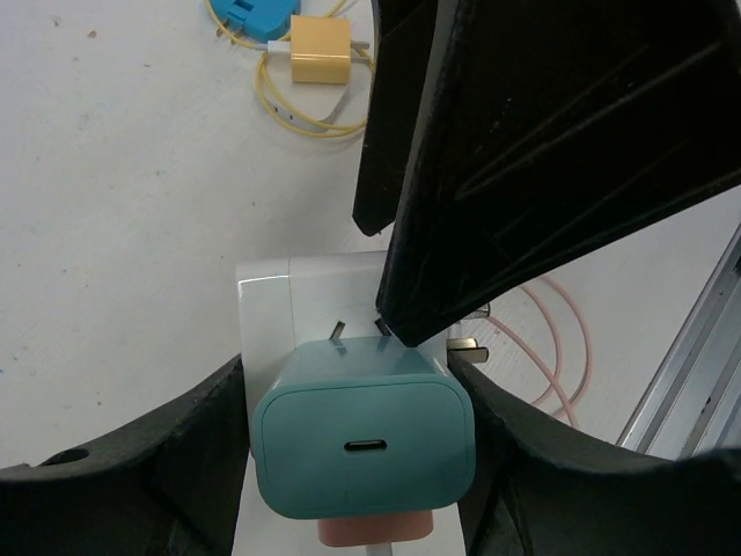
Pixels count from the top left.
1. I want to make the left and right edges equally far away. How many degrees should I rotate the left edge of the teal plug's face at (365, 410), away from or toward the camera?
0 degrees
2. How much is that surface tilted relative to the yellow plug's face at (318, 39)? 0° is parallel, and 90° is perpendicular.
19 degrees
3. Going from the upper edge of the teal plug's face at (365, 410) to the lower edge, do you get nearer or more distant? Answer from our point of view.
More distant
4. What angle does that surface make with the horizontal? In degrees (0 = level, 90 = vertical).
20 degrees
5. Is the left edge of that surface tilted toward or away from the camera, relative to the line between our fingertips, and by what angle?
0 degrees
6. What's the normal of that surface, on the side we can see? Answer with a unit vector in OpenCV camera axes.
[0.01, 0.08, -1.00]
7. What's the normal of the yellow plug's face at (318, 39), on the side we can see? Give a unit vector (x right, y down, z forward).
[0.15, -0.22, -0.96]
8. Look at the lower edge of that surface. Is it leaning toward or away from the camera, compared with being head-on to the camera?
Toward
